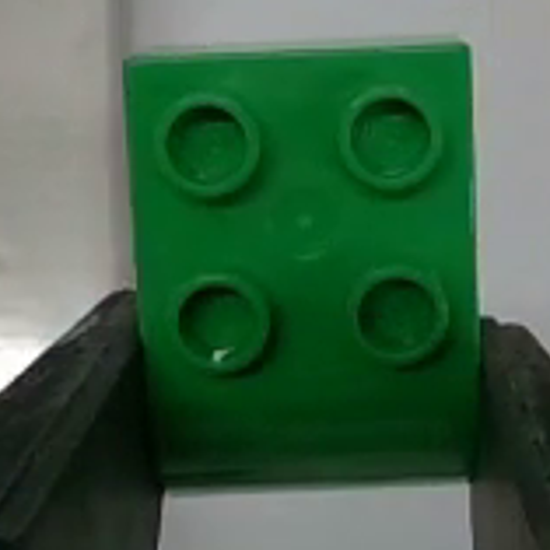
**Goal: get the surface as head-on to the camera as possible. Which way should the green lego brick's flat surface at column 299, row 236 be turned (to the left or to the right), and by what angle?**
Turn it right by 1°.

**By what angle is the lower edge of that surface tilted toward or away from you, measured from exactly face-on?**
Away by 10°.

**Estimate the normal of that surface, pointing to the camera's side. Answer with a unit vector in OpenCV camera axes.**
(-0.04, 0.21, -0.98)

